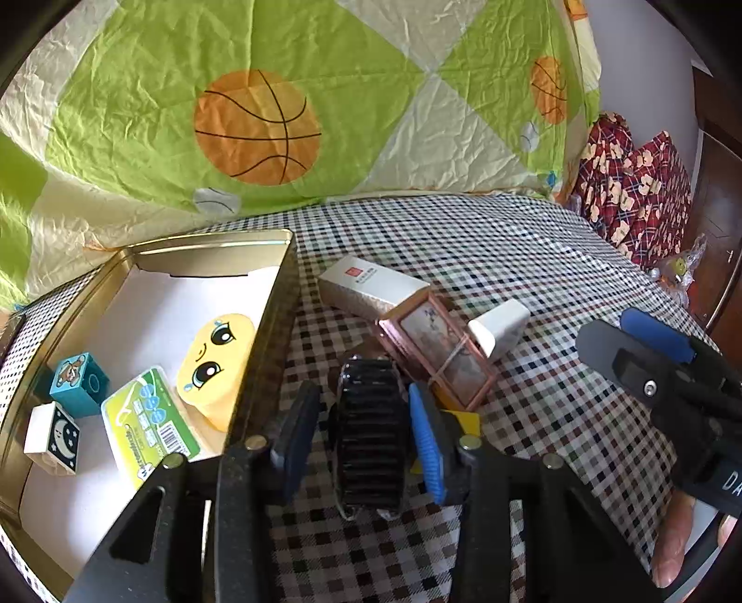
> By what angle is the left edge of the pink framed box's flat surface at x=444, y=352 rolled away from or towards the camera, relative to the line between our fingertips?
towards the camera by 17°
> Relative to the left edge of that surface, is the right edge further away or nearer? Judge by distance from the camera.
further away
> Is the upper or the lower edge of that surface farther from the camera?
the upper edge
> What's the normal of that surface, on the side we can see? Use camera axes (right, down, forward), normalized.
(0.34, -0.44, -0.83)
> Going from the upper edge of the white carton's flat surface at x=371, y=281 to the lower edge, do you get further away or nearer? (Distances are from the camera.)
nearer
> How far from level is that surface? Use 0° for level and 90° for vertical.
1°
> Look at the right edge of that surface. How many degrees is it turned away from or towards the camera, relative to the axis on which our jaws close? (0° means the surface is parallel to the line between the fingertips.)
0°
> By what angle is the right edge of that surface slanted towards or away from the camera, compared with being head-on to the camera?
away from the camera by 3°
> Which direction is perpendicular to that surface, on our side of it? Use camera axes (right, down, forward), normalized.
(0.03, -0.78, -0.63)
